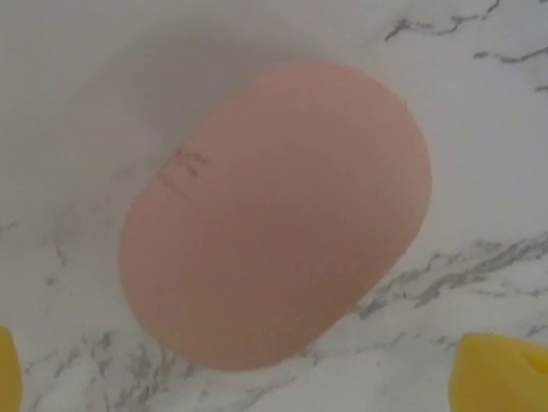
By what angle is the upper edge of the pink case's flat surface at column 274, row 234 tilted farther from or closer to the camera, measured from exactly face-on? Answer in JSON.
{"direction": "closer", "degrees": 16}
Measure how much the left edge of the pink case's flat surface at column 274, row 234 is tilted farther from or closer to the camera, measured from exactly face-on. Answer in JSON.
{"direction": "farther", "degrees": 4}
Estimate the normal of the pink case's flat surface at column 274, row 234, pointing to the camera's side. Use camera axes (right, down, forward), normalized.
[-0.07, 0.23, -0.97]
